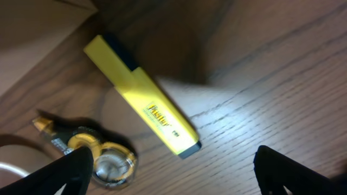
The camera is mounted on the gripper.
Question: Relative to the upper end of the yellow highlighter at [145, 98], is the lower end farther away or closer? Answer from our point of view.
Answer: Farther away.

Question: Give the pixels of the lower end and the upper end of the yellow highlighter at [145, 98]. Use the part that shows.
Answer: [194, 153] and [93, 38]

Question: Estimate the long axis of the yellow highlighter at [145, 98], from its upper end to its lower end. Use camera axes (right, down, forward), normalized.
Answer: (0.62, 0.75, 0.24)

